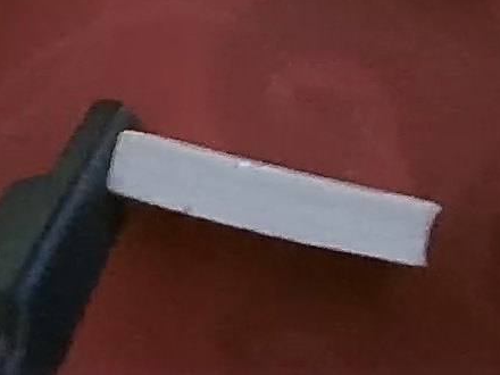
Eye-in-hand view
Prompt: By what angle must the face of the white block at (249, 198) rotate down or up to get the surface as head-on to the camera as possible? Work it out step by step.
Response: Normal (right, down, forward): (-0.14, 0.01, -0.99)
Result: turn it up by 2 deg

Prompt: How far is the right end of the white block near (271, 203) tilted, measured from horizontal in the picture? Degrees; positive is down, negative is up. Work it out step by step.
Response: Ends: right (434, 239); left (111, 157)
Result: 14

